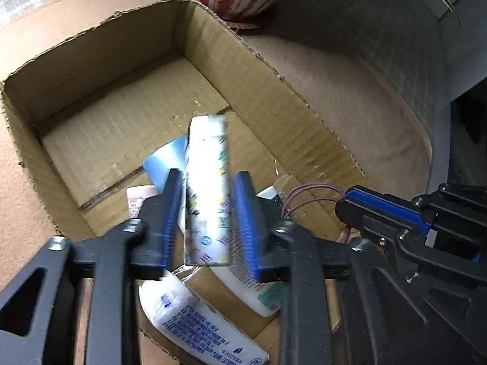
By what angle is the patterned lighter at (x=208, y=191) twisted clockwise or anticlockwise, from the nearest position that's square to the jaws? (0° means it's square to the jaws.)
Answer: Anticlockwise by 1°
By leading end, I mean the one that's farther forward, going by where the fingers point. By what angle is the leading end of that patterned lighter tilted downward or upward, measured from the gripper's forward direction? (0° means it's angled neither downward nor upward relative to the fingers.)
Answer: Up by 48°
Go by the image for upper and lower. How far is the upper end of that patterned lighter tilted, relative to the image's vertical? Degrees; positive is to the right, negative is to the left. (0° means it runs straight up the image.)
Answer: -1
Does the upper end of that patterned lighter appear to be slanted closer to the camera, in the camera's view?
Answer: No
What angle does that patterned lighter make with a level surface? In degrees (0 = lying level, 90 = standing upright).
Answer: 3°
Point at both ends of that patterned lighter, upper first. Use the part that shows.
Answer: (x=207, y=114) and (x=209, y=266)
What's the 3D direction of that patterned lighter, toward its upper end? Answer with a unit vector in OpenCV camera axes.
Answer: x=-0.05, y=-0.98, z=0.17
